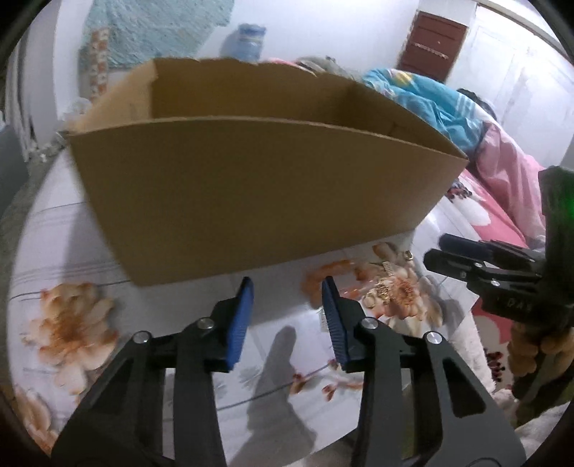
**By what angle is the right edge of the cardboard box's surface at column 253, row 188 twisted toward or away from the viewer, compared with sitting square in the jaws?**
away from the viewer by 20 deg

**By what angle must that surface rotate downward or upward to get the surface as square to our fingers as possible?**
turn it upward by 42 deg

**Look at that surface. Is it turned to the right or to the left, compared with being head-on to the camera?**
to the right

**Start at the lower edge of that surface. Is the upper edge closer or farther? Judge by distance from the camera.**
closer

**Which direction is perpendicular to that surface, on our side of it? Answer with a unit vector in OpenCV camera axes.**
(0.34, 0.80, -0.49)

